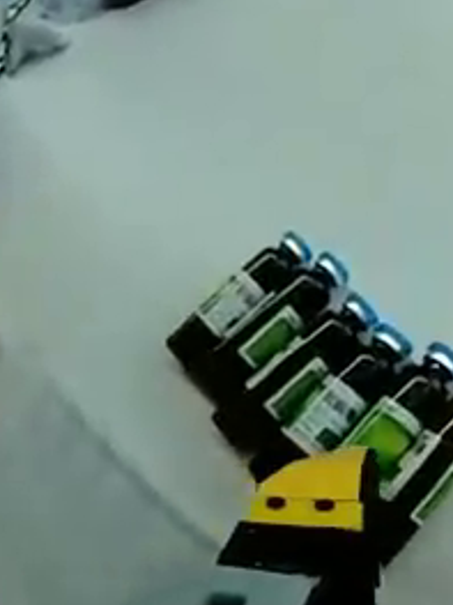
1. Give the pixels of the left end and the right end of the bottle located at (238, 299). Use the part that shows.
(175, 357) and (303, 241)
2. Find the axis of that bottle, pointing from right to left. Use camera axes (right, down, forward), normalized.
x=-0.75, y=0.66, z=-0.03
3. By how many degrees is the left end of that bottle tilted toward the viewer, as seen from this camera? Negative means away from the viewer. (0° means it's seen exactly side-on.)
3
